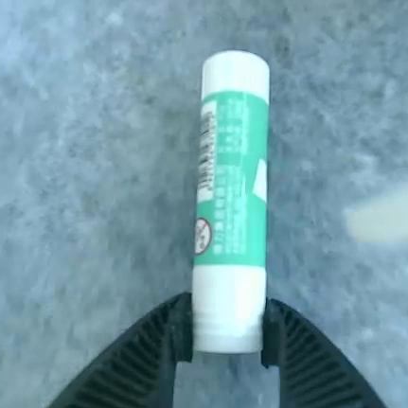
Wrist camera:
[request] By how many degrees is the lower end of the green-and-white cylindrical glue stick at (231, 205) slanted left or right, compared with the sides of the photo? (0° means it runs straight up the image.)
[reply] 3° left.
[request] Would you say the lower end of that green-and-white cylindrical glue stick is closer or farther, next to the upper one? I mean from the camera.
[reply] Closer.
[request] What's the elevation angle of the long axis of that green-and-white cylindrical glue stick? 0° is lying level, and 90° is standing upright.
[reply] 3°.
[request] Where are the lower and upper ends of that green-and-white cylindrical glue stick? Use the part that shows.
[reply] (224, 353) and (239, 51)
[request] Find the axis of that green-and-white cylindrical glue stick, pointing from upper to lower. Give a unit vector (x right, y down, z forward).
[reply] (-0.05, 0.99, -0.13)
